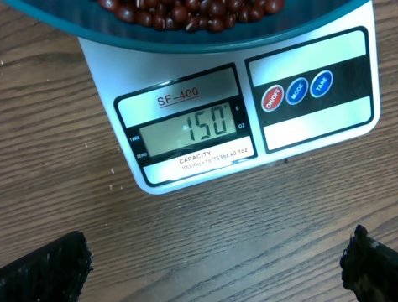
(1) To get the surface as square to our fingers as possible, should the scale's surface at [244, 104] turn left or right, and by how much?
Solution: Turn it left by 5°.
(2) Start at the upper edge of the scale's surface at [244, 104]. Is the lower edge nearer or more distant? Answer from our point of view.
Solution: More distant.
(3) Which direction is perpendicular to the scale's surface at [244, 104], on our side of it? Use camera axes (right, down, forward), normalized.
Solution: [0.01, 0.33, -0.94]
